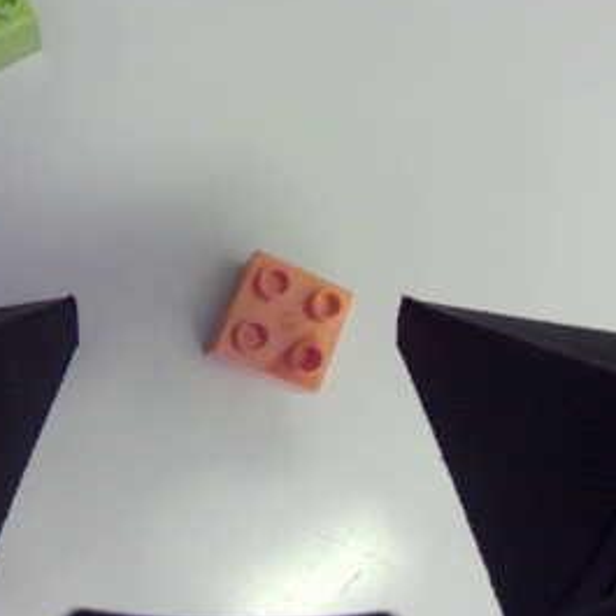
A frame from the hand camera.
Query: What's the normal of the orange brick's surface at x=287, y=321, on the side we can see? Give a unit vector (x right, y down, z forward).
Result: x=0.30, y=-0.20, z=-0.93
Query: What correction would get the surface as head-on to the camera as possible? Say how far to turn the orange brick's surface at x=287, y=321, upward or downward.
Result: turn it down by 11 deg
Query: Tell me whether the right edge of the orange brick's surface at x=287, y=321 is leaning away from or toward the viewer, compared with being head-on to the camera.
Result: away
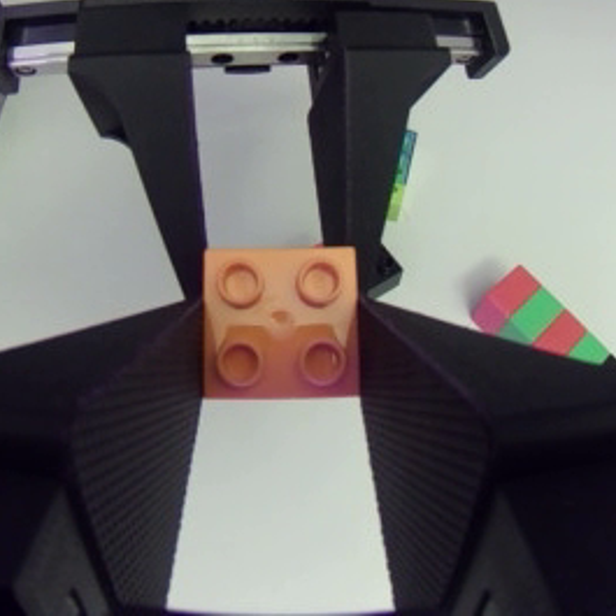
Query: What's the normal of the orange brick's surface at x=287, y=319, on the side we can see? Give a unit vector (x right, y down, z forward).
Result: x=0.05, y=-0.04, z=-1.00
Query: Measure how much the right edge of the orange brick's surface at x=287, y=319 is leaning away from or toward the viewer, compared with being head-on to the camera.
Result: away by 1 deg
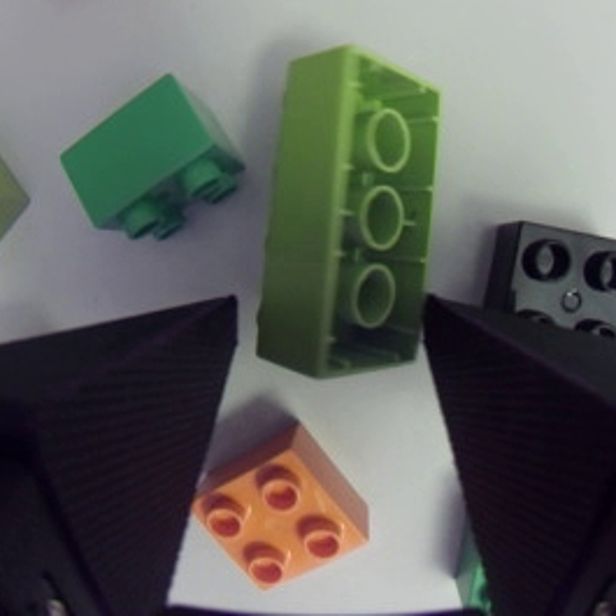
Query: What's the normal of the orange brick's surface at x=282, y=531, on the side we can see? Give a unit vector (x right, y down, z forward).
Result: x=-0.12, y=0.10, z=-0.99
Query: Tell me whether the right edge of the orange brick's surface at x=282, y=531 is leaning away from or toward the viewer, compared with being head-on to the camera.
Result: toward
